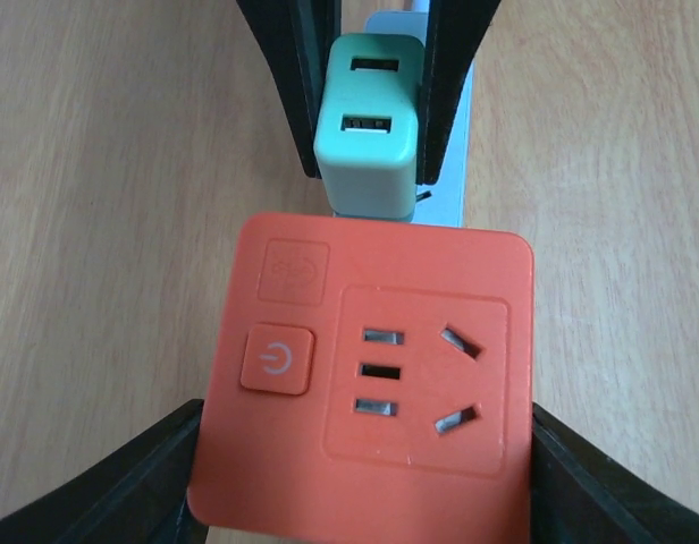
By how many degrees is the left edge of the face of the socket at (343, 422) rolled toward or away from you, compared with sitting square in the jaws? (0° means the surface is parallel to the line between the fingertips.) Away by 3 deg
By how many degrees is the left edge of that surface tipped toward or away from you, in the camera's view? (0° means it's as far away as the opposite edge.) Away by 6 deg
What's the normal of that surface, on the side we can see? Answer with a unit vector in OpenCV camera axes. [-0.09, -0.24, -0.97]
